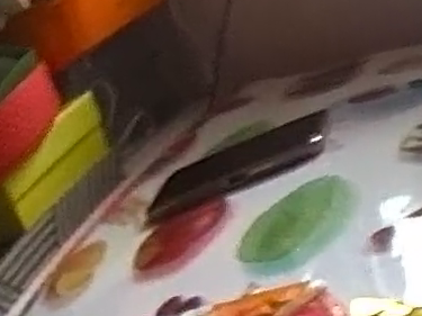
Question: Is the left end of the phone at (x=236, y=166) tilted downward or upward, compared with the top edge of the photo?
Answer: down

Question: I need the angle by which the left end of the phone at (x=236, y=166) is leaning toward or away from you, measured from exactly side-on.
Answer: away by 20 degrees

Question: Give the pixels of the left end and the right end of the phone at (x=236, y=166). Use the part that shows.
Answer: (x=144, y=209) and (x=331, y=128)

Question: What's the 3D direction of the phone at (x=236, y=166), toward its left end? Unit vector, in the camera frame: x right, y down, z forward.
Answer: (-0.87, 0.33, 0.37)

